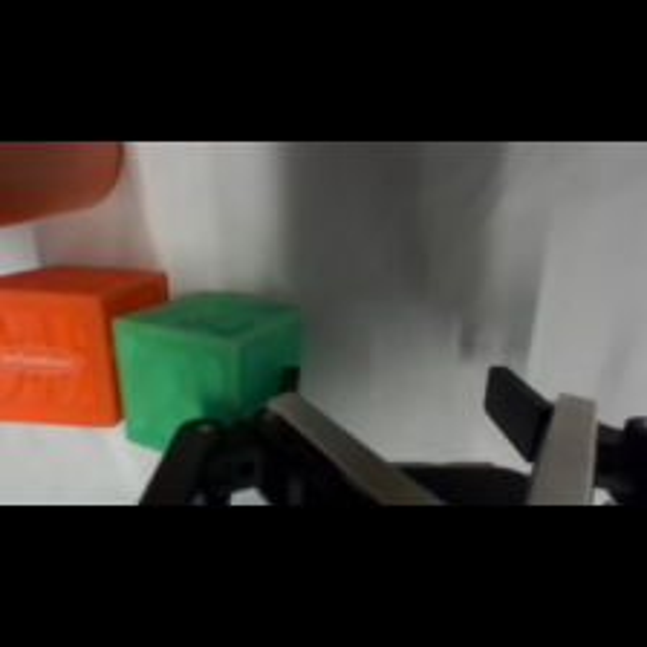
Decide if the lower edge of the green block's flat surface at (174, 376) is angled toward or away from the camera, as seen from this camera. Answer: Away
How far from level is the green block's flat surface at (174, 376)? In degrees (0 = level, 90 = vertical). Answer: 13°
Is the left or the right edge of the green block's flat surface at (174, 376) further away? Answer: The left edge
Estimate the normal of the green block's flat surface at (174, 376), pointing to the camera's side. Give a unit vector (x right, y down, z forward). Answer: (-0.21, 0.19, -0.96)
